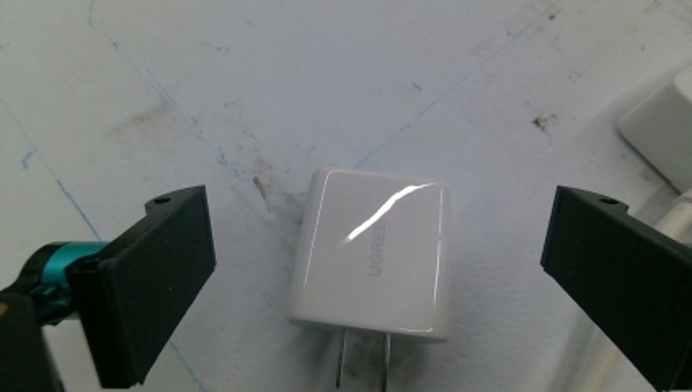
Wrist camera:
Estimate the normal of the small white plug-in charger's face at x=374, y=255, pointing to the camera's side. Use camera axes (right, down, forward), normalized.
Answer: x=-0.01, y=-0.45, z=-0.90
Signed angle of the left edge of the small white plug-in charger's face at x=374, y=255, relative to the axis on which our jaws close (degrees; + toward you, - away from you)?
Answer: 0
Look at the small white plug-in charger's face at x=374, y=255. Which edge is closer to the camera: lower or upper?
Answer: The lower edge
